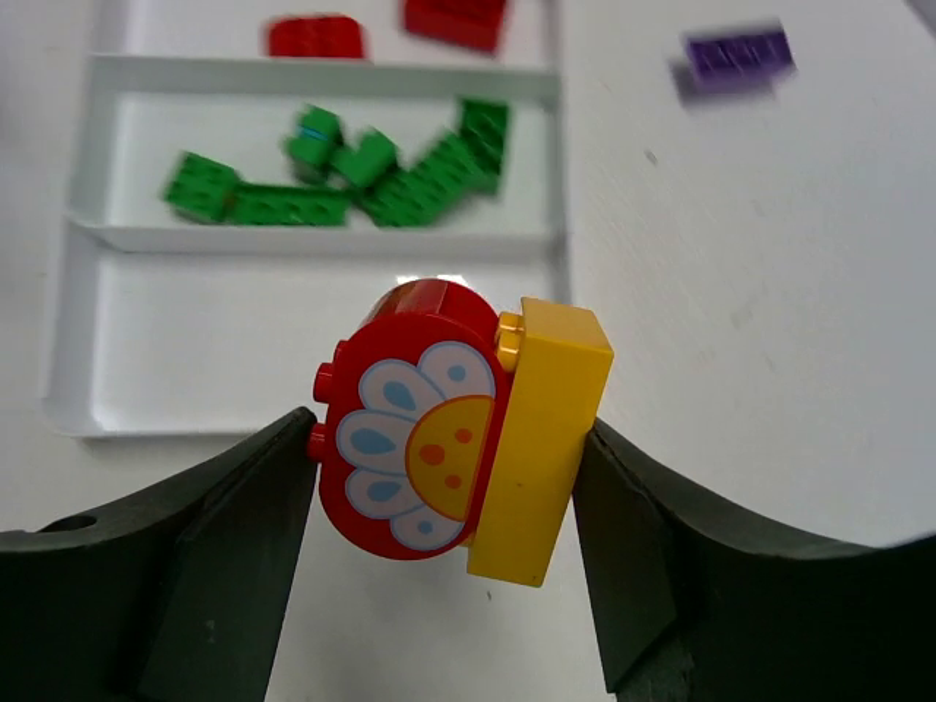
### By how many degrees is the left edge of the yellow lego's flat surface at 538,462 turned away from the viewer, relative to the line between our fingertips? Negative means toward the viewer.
0

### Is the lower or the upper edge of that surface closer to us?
the upper edge

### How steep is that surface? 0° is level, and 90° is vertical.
29°

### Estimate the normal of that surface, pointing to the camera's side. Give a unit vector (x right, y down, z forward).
x=-0.01, y=0.33, z=-0.95

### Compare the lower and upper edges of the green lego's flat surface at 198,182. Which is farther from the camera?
the upper edge

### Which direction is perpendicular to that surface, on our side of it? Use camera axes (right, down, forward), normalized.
x=0.03, y=-0.17, z=-0.98

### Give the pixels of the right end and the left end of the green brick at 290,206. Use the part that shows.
350,210 and 227,203

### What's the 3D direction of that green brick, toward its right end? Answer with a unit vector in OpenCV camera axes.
x=1.00, y=0.05, z=0.05

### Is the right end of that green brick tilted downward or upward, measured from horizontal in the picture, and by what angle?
downward by 3°

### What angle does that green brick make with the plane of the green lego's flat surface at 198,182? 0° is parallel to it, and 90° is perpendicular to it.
1°

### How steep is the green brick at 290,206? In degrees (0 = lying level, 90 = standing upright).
0°

